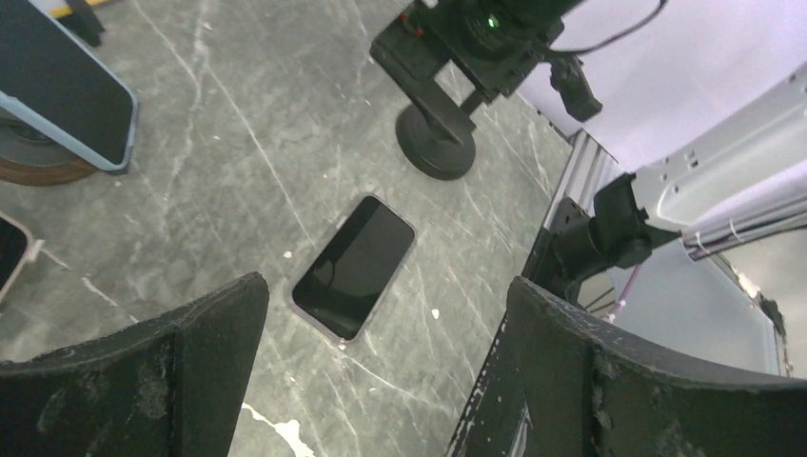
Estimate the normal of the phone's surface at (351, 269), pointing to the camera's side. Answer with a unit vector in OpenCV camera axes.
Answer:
x=0.47, y=-0.43, z=-0.77
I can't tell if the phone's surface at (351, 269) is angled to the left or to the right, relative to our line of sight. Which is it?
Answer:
Right
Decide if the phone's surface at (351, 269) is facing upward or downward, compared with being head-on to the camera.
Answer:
Up
